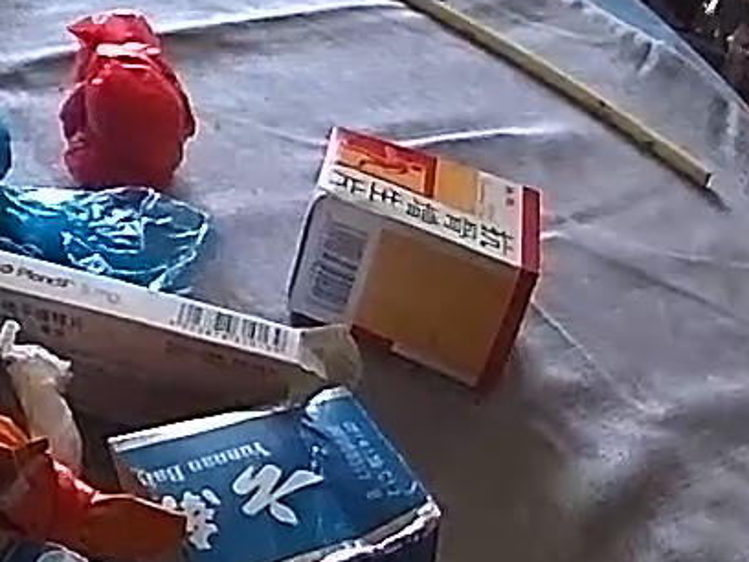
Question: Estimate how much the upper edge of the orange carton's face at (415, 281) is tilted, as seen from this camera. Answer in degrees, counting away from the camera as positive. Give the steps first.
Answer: Normal (right, down, forward): [-0.12, 0.47, -0.87]
Result: -28

